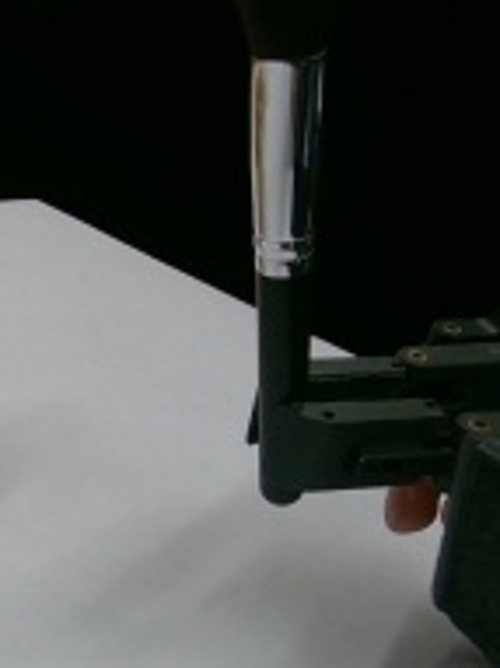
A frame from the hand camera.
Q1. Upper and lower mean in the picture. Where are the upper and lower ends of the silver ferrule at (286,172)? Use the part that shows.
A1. (293,57) and (279,277)

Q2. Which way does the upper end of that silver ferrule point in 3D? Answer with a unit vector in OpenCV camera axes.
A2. (0.02, -0.83, -0.56)

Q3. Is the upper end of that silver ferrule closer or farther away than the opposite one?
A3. Closer.

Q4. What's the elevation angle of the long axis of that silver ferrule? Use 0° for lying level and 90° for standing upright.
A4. 66 degrees.

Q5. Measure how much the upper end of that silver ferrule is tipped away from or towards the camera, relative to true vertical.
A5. Towards by 16 degrees.

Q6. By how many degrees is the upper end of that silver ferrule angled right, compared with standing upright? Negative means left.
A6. -19

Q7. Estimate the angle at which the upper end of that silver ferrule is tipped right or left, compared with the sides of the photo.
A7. Right by 4 degrees.

